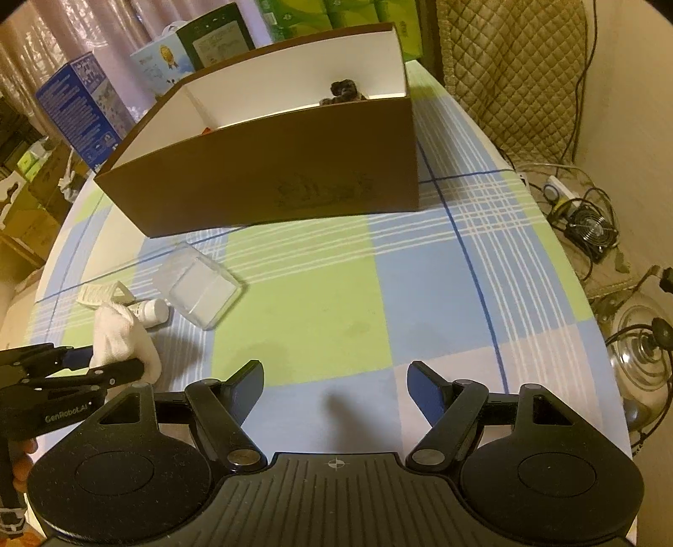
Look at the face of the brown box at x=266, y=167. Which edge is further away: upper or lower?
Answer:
Lower.
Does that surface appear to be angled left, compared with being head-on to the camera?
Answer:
Yes.
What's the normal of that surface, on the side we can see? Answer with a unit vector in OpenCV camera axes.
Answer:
x=-0.11, y=0.86, z=-0.50
